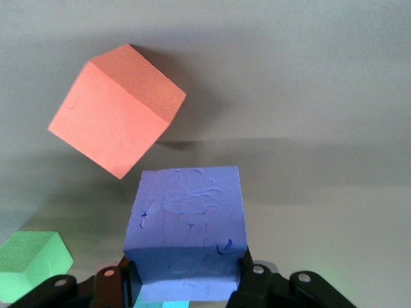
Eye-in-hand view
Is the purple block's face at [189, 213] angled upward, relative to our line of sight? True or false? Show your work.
Normal (right, down, forward): [-0.05, -0.78, -0.62]
Result: True
